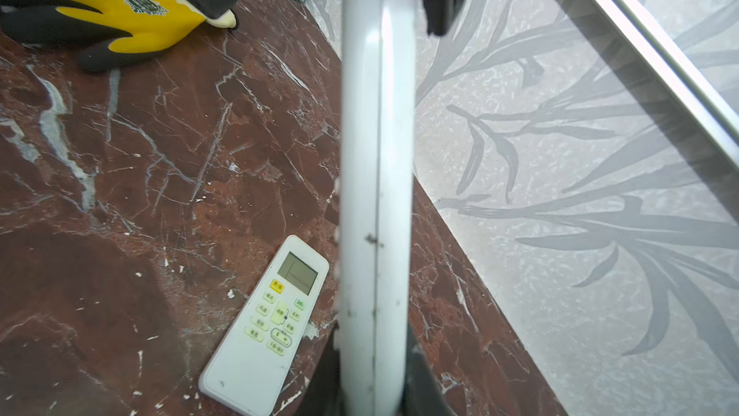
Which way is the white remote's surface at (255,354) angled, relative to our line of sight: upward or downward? up
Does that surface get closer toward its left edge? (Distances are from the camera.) yes
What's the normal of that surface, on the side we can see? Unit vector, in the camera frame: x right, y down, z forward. [0.64, -0.48, -0.60]
